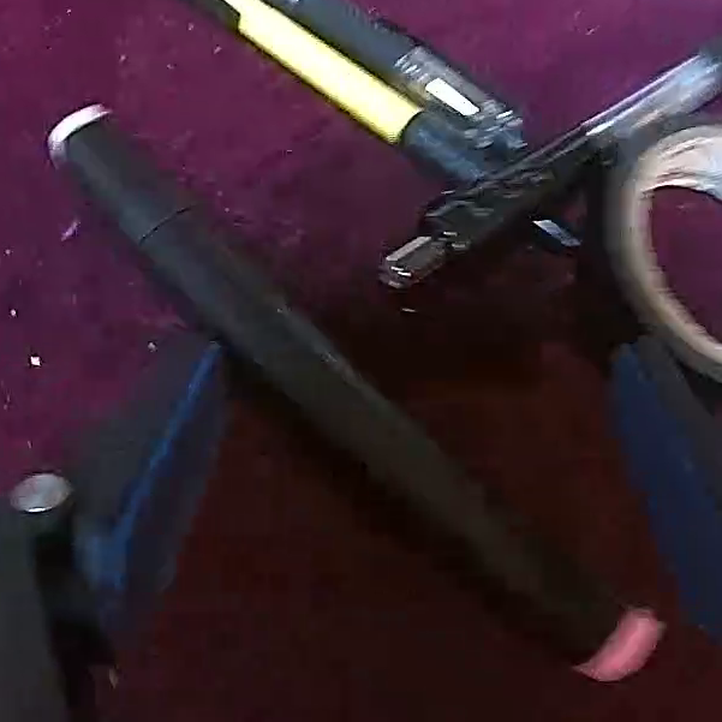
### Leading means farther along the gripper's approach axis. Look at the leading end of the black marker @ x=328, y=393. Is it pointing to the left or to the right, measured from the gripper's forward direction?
Left

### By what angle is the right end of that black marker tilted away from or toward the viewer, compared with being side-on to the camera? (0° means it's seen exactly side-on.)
12° toward

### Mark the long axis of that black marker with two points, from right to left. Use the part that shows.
x=620, y=634 and x=65, y=118

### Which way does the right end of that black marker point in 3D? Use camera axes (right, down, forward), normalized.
(0.73, 0.67, -0.16)

